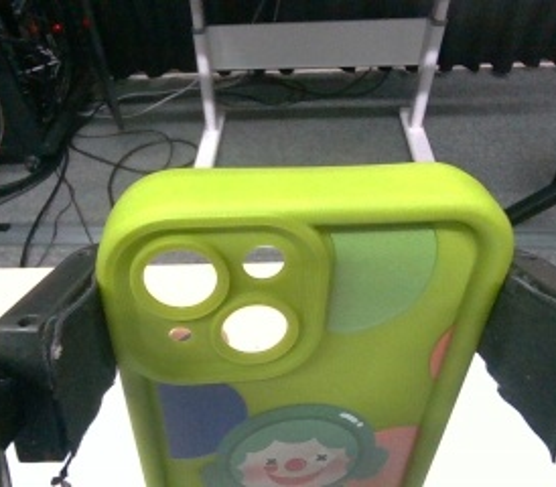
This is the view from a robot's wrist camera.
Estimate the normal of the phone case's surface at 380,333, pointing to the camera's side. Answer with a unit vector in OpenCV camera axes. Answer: [0.11, 0.46, -0.88]
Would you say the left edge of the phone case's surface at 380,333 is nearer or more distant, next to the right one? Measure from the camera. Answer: nearer
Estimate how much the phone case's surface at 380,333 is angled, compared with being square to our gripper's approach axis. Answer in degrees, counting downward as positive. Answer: 9
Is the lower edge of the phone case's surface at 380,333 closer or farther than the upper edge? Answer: farther
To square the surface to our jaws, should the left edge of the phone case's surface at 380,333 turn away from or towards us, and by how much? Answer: turn it 4° away from us
